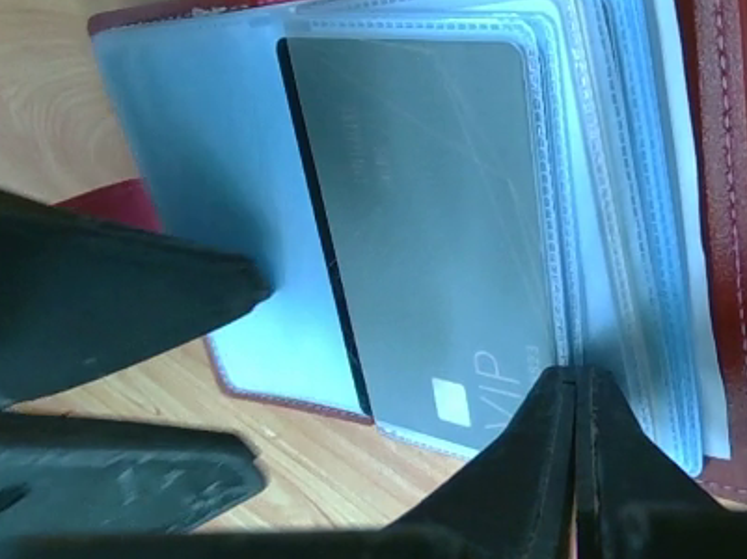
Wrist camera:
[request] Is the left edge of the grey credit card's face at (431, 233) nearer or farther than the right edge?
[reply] Farther.
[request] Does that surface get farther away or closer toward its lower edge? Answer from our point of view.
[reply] Farther away.
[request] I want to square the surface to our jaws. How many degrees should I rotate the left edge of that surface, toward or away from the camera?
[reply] Turn it toward the camera by 29°.
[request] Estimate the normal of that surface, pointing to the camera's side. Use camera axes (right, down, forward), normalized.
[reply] [-0.67, 0.39, -0.63]
